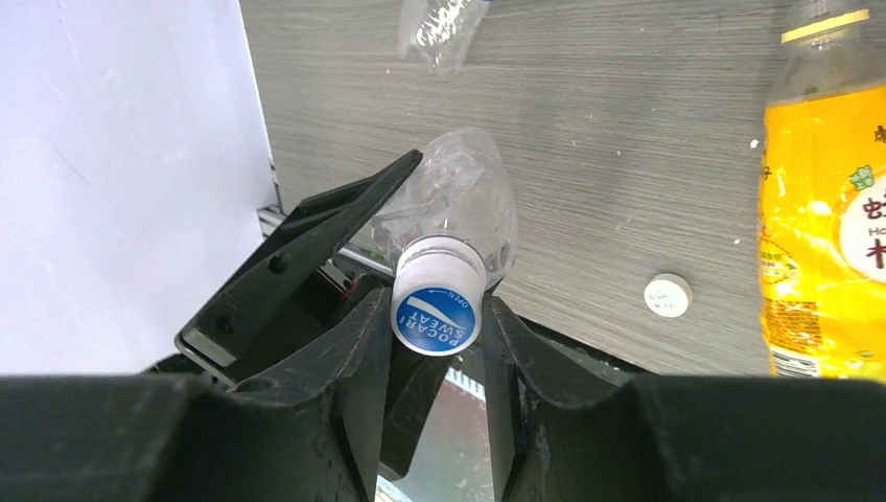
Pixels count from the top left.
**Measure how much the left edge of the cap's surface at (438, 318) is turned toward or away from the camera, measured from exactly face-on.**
2° toward the camera

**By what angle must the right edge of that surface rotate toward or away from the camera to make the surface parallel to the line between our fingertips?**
Turn it 3° toward the camera

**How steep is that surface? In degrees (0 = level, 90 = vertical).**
44°

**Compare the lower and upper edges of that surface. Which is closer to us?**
The upper edge

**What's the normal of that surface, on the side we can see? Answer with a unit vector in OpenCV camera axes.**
[0.04, 0.45, -0.89]

